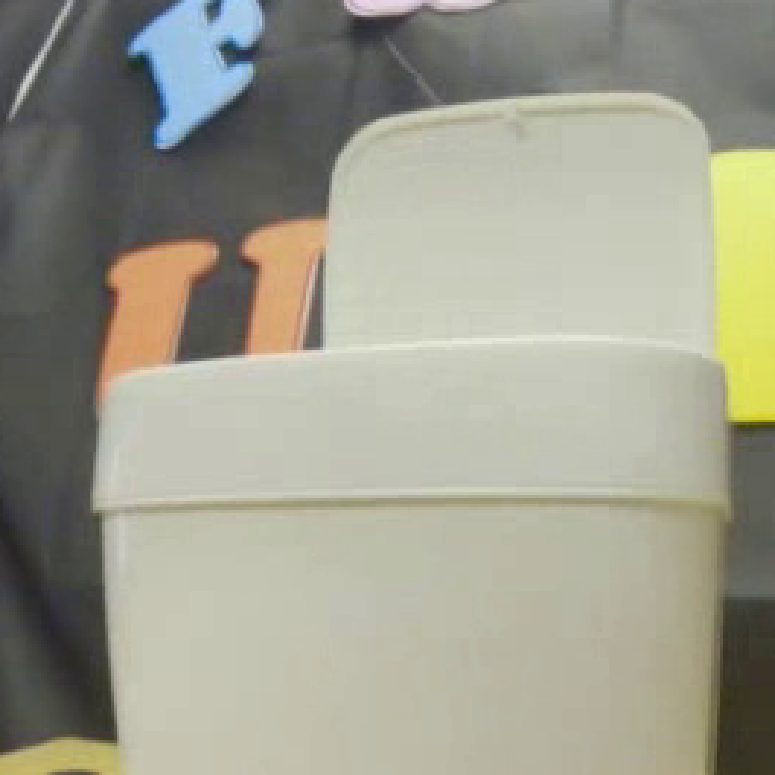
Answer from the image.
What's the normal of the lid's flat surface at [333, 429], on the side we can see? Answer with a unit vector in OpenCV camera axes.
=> x=-0.34, y=-0.21, z=-0.92
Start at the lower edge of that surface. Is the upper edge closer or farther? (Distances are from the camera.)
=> farther
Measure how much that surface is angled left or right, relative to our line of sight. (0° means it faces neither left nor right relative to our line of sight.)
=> left by 24 deg
